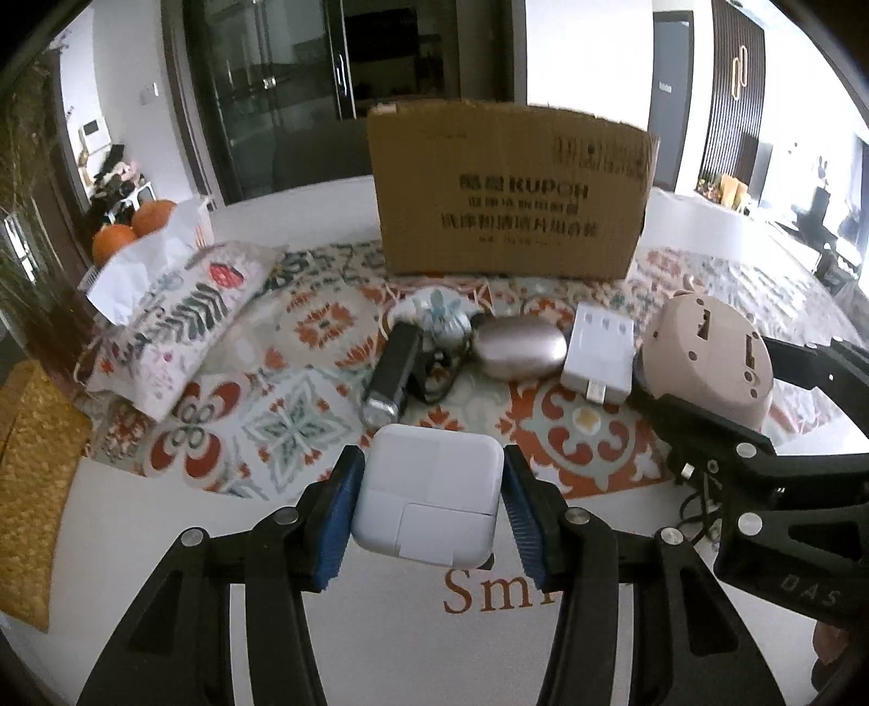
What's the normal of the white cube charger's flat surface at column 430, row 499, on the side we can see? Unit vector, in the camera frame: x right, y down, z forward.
x=-0.10, y=-0.59, z=-0.80

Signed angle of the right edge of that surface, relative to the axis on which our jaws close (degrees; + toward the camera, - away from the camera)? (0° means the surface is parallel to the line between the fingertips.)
7

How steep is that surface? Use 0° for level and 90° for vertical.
7°

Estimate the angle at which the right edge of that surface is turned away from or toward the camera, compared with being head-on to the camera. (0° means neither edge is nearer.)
6° toward

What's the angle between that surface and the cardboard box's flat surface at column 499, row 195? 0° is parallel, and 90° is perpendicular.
83°

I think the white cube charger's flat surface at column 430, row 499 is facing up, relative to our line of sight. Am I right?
Yes

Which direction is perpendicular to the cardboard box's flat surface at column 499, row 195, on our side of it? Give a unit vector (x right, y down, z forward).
x=-0.05, y=0.73, z=-0.68

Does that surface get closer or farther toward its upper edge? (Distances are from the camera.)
Closer

